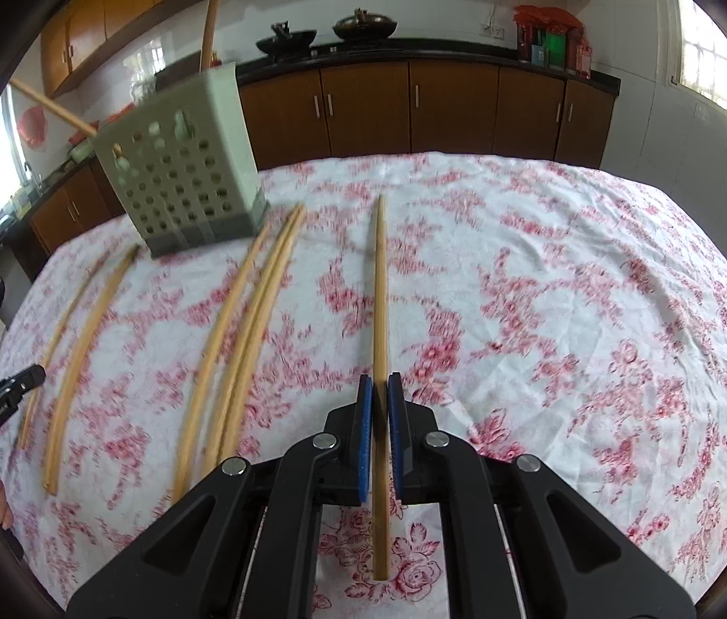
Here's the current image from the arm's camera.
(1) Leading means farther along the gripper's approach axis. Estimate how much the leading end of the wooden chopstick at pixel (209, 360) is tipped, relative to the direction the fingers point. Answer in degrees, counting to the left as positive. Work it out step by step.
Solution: Ends: upper (268, 222); lower (176, 505)
Axis, lower to upper (right, down, forward): x=0.04, y=-0.77, z=0.64
Fingers: x=0.05, y=-0.26, z=0.97
Result: 0
